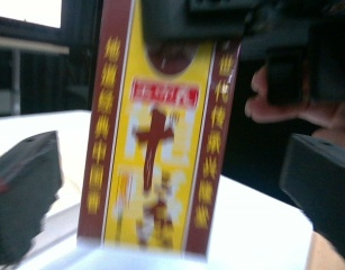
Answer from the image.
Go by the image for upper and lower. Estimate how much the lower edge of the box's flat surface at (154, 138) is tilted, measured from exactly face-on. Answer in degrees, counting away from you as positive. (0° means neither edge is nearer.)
5
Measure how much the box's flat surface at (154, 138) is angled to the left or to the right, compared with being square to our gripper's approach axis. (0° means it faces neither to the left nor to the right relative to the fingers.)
Left by 3 deg
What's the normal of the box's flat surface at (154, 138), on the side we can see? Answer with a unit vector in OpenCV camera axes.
[0.04, 0.06, -1.00]
